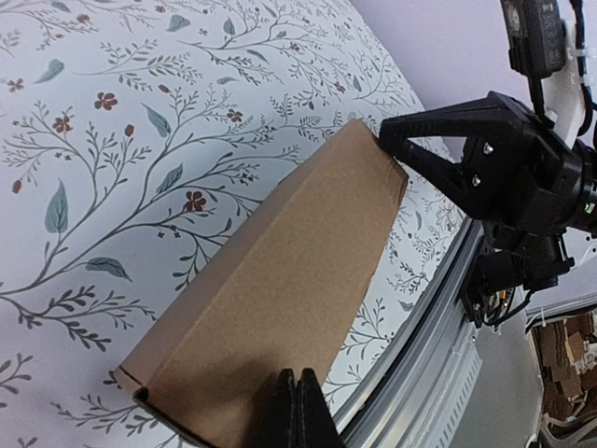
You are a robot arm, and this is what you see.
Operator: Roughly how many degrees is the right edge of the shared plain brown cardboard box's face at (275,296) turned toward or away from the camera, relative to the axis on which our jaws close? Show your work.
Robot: Normal (right, down, forward): [0.58, -0.36, -0.73]
Line between the fingertips: [1.00, 0.00, 0.01]
Result: away by 35°
